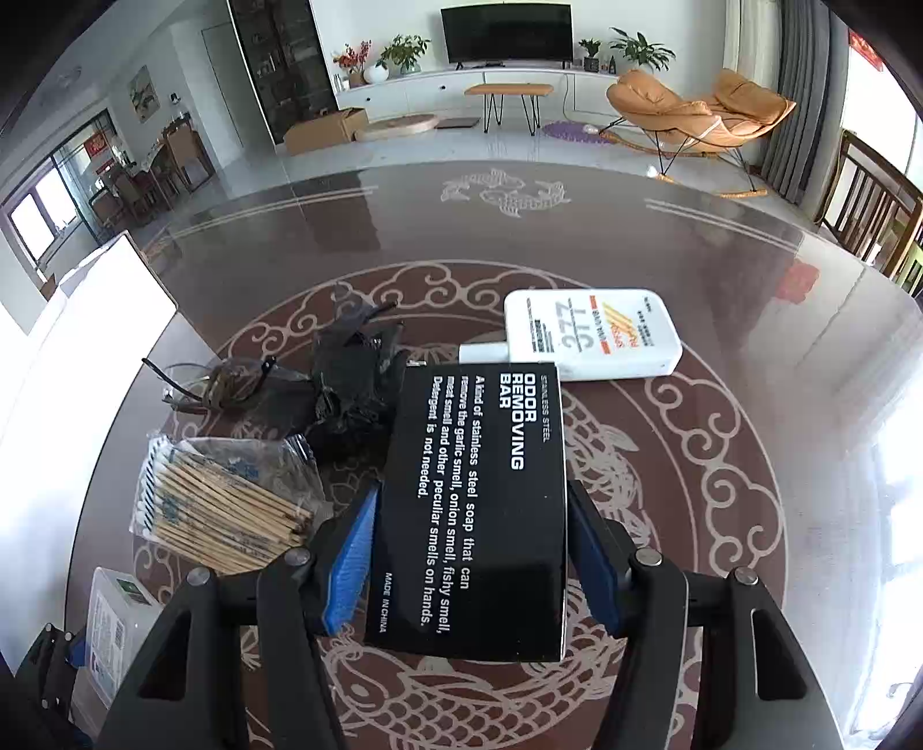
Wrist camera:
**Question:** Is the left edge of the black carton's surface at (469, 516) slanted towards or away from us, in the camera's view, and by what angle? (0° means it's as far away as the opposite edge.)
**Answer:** 6° away.

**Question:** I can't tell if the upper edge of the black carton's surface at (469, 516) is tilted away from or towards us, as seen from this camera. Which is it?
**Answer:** Away.

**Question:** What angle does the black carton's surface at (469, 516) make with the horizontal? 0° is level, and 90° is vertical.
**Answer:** 1°.

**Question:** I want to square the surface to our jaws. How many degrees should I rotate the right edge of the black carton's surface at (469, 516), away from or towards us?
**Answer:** Turn it 6° away from us.

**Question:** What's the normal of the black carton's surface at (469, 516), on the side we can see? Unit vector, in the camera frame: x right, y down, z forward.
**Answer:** [-0.12, -0.58, -0.81]

